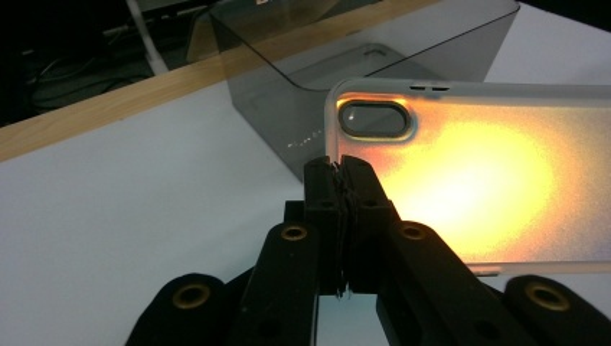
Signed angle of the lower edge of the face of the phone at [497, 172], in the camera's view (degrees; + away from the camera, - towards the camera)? -18
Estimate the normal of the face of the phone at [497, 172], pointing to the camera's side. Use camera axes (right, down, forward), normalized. [0.01, -0.26, -0.97]
